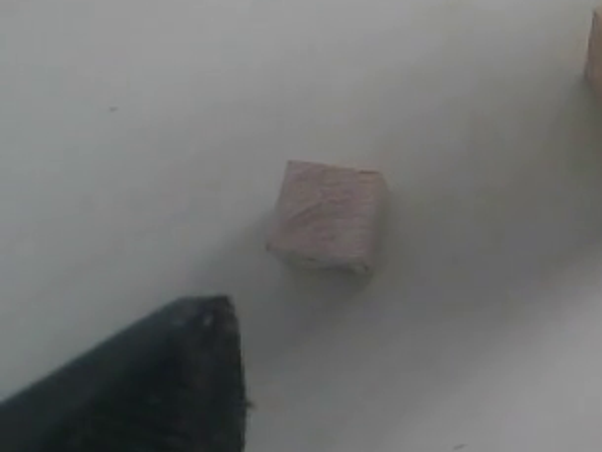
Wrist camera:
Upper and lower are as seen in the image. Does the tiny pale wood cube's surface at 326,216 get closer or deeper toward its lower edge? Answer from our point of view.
Closer.
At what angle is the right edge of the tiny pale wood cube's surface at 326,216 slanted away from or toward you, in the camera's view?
Toward me by 10 degrees.
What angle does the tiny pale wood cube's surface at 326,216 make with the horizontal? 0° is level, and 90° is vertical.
1 degree.
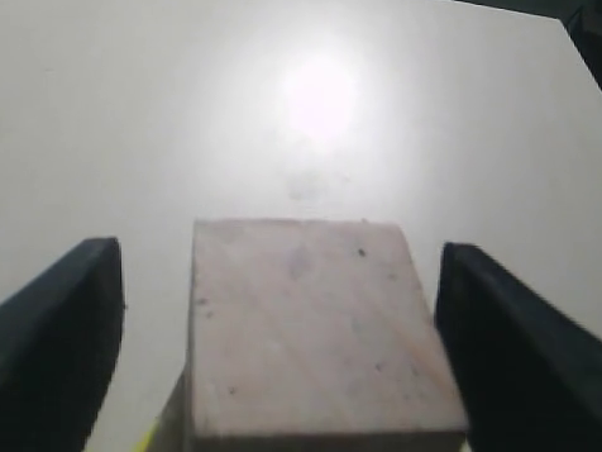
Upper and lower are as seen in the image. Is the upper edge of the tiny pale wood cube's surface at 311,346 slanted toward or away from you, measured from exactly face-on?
Away from me.
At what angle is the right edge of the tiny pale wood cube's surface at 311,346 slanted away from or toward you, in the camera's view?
Away from me by 11 degrees.
